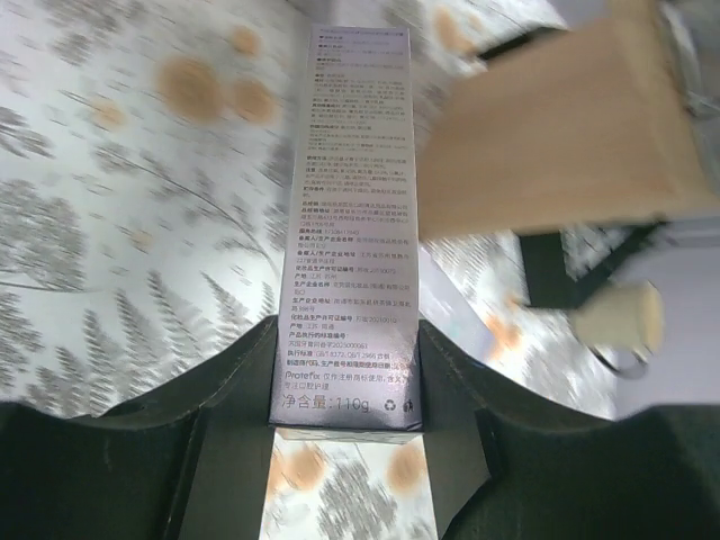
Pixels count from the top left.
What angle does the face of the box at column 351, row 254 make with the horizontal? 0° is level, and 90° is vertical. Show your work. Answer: Normal (right, down, forward): (0.06, -0.39, -0.92)
Up: (0.67, -0.05, -0.74)
Result: 43°
